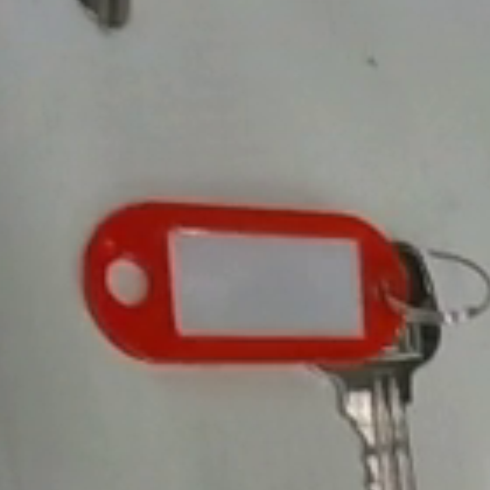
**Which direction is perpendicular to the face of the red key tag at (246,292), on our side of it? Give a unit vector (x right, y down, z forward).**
x=0.45, y=-0.18, z=-0.87

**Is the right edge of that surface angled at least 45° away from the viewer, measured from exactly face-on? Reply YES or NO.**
NO

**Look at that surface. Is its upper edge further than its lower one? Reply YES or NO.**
YES

